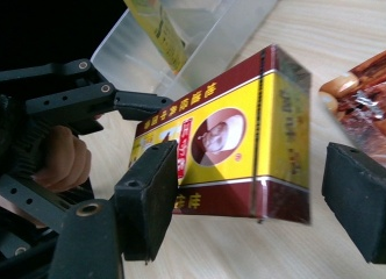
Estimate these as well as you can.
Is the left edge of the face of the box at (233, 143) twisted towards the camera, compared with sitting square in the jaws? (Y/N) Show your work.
Normal (right, down, forward): x=-0.79, y=-0.28, z=-0.54
Line between the fingertips: x=0.99, y=0.01, z=-0.13
Result: N
